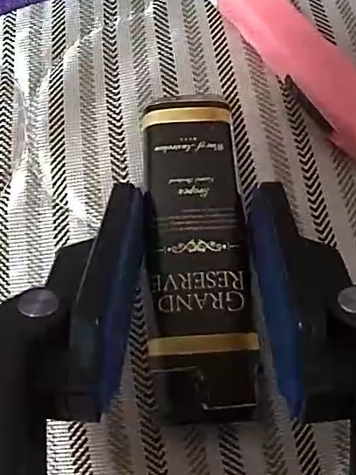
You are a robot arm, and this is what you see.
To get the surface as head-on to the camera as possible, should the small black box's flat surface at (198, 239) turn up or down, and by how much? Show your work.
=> Normal (right, down, forward): (-0.02, -0.25, -0.97)
Result: turn it down by 14 deg
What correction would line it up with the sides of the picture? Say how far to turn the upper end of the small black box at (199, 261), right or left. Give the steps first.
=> Ends: upper (184, 98); lower (215, 423)
Result: turn it right by 5 deg
